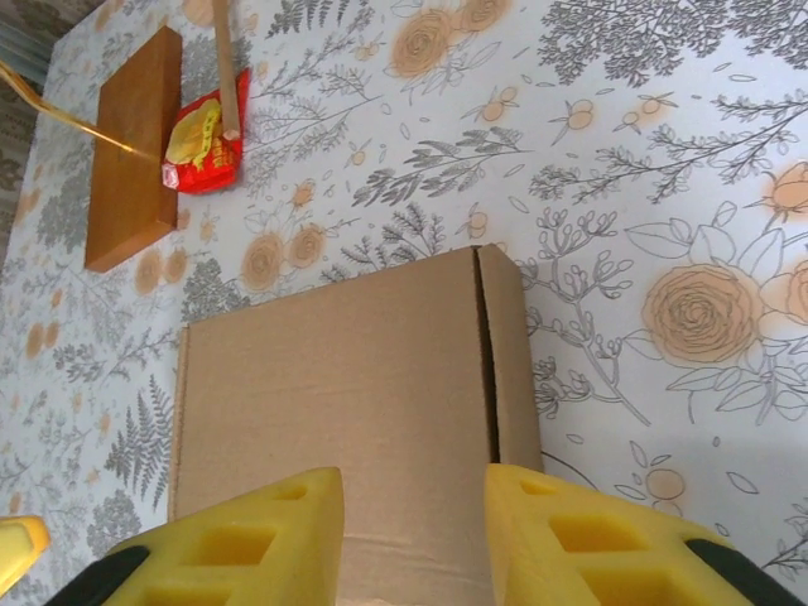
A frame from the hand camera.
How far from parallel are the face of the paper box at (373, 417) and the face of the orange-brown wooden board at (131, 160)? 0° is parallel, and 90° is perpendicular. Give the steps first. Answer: Normal (right, down, forward): (-0.54, -0.22, -0.81)
Other normal: (-0.55, -0.20, -0.81)
Result: 2°
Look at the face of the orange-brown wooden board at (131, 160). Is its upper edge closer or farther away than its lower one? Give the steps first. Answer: Normal (right, down, forward): (-0.55, -0.20, -0.81)
Result: Farther away
